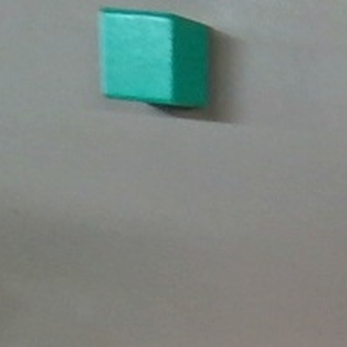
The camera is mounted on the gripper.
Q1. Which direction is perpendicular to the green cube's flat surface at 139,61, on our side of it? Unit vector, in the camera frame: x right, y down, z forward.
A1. x=-0.45, y=0.04, z=-0.89

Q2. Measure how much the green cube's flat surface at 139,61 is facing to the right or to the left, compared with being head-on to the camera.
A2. 29 deg to the left.

